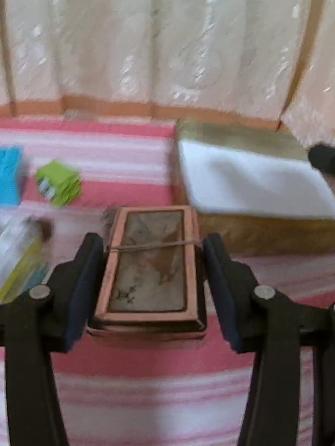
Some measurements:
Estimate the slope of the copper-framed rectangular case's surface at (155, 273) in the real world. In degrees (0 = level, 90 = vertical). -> 13°.
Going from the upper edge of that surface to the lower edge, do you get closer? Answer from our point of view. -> Yes.
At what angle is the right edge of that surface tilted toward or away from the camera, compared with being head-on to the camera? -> Toward by 7°.
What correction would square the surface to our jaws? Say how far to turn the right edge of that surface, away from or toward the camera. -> Turn it away from the camera by 6°.
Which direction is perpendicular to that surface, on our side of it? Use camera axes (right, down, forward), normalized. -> [-0.07, -0.77, -0.64]
